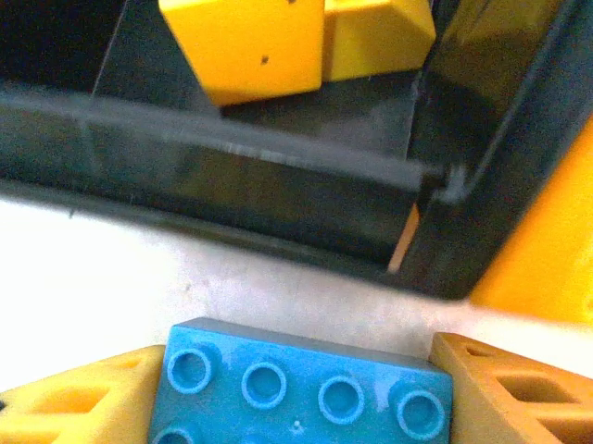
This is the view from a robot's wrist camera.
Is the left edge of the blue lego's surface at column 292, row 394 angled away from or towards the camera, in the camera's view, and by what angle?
Away by 2°.
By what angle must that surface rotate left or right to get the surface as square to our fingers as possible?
Turn it right by 1°.
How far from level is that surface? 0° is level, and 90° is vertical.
4°.
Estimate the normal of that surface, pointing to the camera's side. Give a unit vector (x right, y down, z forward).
[-0.02, -0.21, -0.98]
